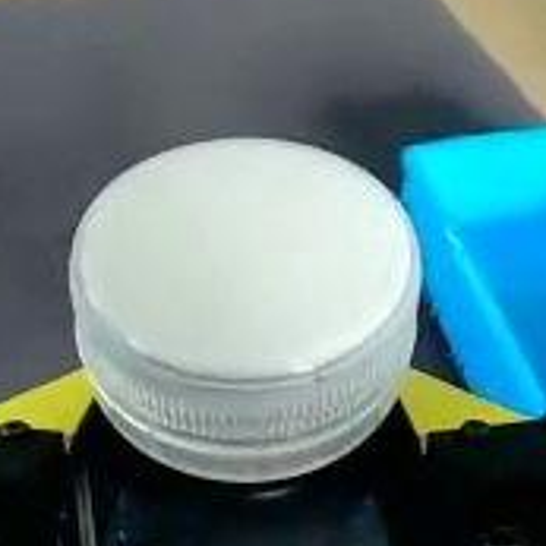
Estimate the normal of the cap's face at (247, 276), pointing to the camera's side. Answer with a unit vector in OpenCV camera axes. (0.02, -0.56, -0.83)
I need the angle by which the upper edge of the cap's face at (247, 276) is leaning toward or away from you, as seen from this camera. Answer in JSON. {"direction": "away", "degrees": 34}
